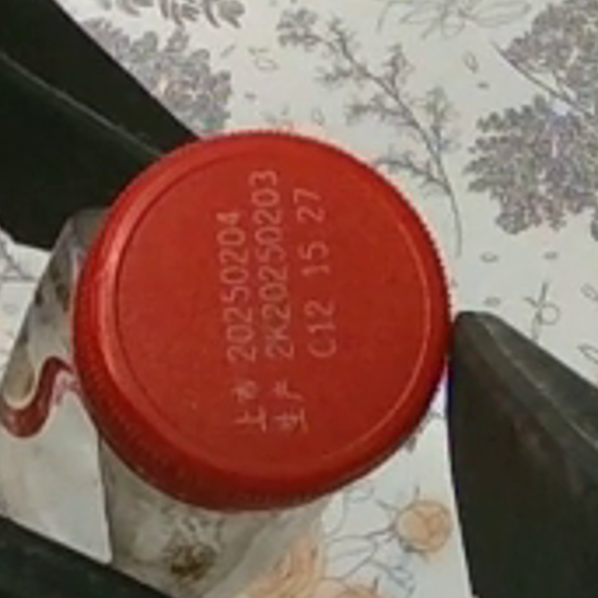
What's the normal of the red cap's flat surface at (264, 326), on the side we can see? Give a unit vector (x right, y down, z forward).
[0.15, -0.25, -0.96]
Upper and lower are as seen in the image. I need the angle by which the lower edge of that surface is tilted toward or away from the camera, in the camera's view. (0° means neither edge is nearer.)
13° toward.
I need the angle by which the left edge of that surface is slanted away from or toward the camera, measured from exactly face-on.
8° toward.
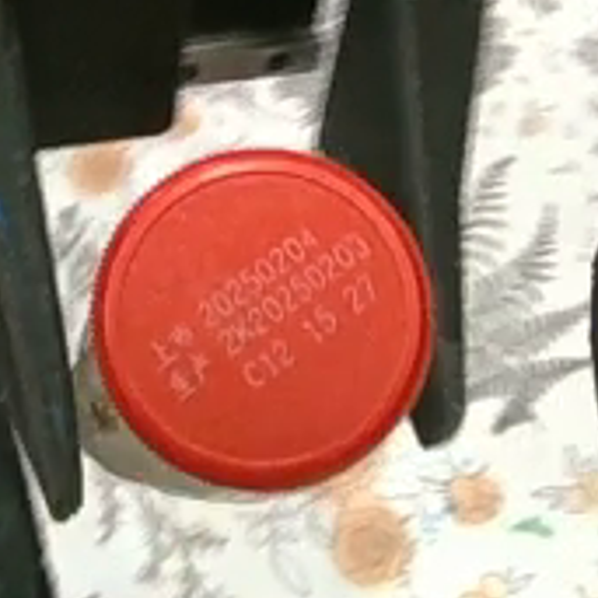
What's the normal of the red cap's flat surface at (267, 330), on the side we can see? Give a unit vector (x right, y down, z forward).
[0.06, -0.07, -1.00]
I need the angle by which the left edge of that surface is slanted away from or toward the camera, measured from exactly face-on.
2° toward.
